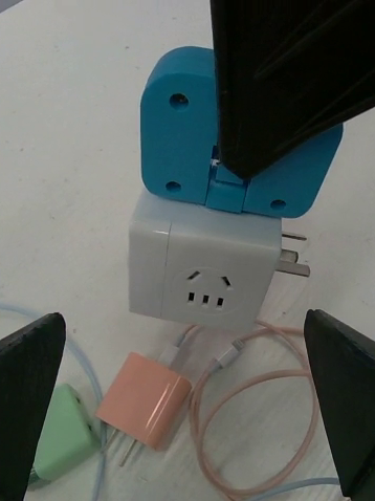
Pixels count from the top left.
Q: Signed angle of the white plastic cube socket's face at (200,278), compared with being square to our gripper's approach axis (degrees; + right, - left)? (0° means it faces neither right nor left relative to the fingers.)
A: -7
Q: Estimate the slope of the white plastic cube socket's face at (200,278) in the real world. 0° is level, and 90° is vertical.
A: 75°
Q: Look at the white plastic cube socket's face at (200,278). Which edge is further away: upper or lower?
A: lower
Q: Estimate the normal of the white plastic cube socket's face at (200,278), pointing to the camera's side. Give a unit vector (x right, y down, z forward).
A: x=-0.15, y=0.68, z=-0.72
